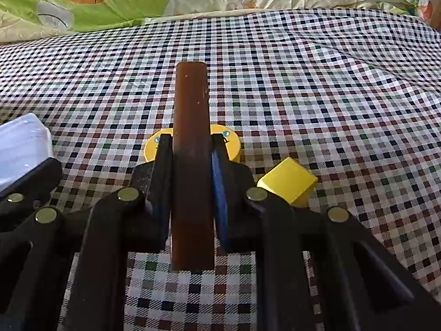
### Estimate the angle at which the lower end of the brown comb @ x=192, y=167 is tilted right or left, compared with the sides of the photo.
right by 1°

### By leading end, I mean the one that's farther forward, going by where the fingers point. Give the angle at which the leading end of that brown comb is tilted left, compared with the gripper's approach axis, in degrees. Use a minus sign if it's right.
0

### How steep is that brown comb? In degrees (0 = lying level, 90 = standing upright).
11°

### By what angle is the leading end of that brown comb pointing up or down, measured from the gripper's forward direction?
up by 30°

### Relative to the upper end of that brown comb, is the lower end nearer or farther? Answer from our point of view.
nearer

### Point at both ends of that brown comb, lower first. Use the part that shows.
x=193, y=271 and x=191, y=61

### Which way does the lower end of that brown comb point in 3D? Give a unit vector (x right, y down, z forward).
x=0.07, y=0.90, z=-0.42

